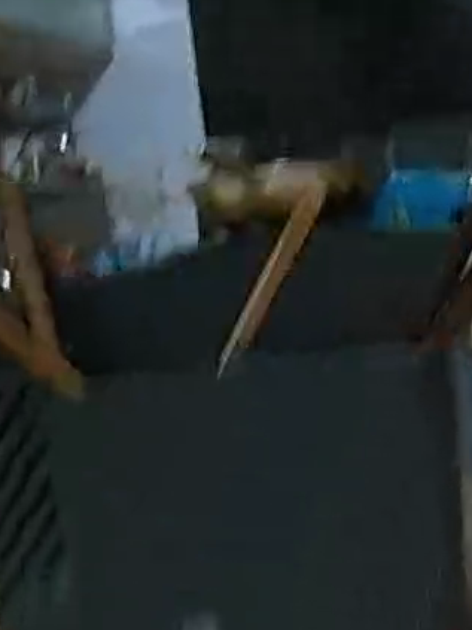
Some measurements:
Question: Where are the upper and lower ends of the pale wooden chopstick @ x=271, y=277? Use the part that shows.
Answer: x=323, y=184 and x=223, y=373

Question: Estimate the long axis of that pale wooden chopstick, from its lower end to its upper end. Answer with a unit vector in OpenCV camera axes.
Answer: [0.36, -0.83, -0.43]

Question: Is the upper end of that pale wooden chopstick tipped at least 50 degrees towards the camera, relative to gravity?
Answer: Nope

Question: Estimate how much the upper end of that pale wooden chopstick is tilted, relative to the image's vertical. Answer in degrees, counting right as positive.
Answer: 28

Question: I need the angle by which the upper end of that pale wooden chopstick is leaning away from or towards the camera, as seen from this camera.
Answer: 23 degrees towards

